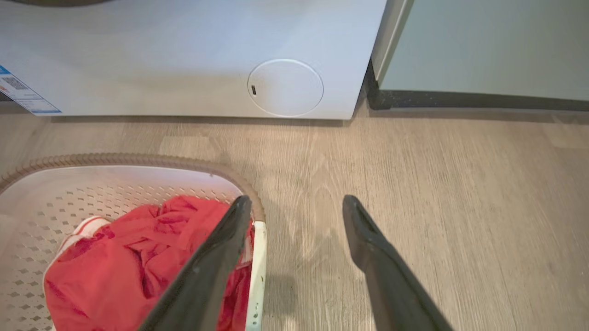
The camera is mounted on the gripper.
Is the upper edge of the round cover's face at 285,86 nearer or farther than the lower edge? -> Nearer.
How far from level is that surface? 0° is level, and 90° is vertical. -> 88 degrees.
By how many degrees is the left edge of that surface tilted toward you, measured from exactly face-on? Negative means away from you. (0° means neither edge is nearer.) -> -4
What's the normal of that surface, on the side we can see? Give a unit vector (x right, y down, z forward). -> [-0.03, 0.90, -0.43]
